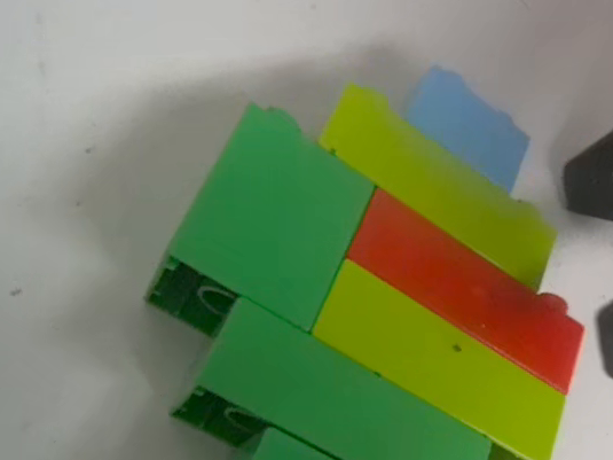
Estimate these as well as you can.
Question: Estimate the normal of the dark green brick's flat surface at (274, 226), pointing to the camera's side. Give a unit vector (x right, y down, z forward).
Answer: [0.28, -0.37, -0.89]

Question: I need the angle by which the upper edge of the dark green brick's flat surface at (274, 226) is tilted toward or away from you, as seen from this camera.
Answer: 23 degrees away.

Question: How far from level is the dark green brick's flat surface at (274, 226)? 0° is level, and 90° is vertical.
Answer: 2 degrees.

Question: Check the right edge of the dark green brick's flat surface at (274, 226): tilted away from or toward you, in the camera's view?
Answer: Away.

